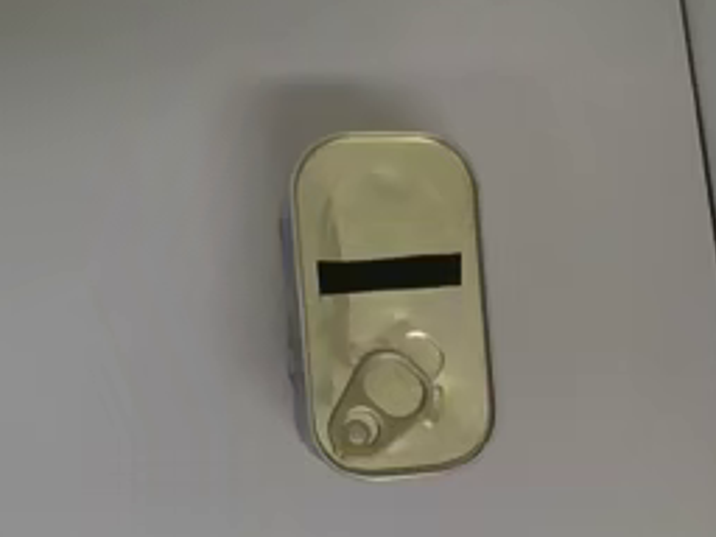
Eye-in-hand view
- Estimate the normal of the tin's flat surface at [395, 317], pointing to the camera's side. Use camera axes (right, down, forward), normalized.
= x=0.17, y=-0.15, z=-0.97
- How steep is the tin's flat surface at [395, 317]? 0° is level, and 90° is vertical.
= 2°.
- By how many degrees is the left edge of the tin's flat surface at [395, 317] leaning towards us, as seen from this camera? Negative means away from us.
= 12
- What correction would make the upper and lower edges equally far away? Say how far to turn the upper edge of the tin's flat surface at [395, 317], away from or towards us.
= Turn it 6° towards us.
